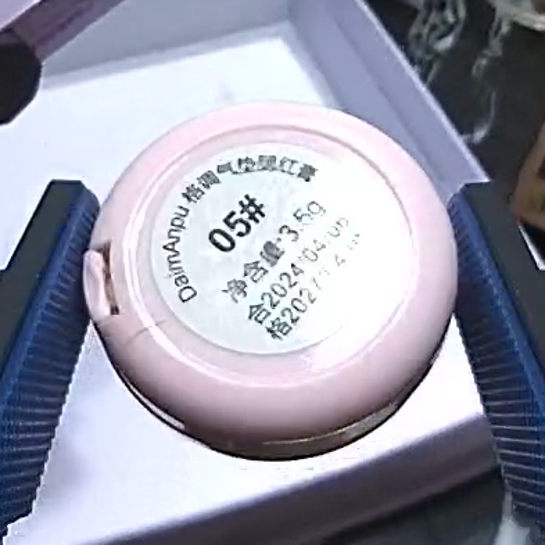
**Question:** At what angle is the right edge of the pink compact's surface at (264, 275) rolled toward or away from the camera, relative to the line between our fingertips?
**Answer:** 3° toward the camera

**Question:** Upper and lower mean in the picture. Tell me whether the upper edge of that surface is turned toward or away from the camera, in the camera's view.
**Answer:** Away from the camera

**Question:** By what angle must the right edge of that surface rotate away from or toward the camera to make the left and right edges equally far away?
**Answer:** Turn it 4° away from the camera

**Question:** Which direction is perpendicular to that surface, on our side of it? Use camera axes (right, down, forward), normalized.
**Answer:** (-0.06, -0.33, -0.94)

